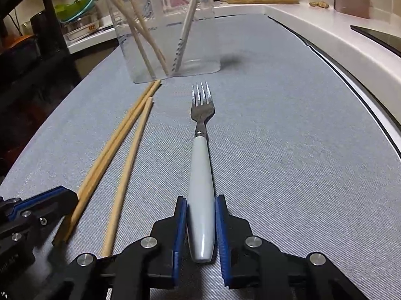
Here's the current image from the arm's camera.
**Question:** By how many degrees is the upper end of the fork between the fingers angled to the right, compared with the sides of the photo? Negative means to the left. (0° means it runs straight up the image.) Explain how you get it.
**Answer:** Ends: upper x=201, y=82; lower x=201, y=262
Result: 0

